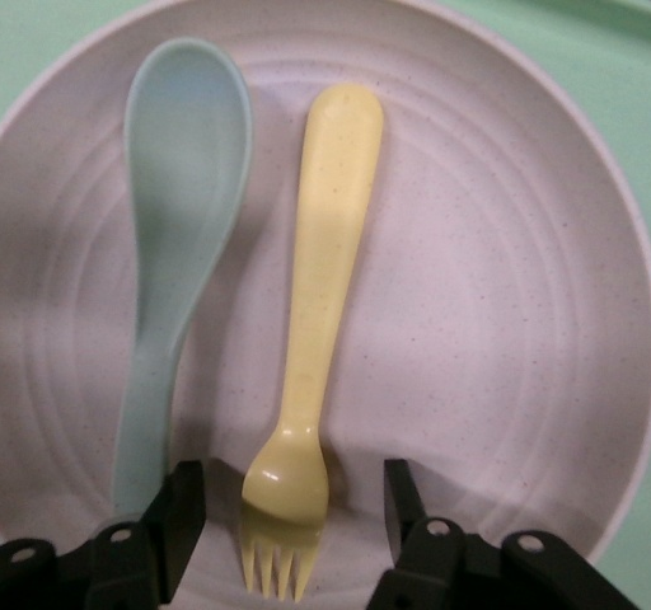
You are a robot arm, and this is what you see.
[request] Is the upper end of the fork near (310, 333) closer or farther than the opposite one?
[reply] closer
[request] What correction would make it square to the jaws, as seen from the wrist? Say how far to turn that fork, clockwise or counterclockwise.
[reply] turn it 10 degrees counterclockwise
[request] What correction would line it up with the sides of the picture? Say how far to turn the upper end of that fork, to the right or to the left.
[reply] turn it 9 degrees to the left
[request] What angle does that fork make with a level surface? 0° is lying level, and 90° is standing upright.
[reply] 1 degree
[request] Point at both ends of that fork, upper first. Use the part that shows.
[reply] (351, 83) and (267, 597)
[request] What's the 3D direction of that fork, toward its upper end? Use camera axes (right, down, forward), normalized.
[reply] [0.16, -0.98, -0.09]
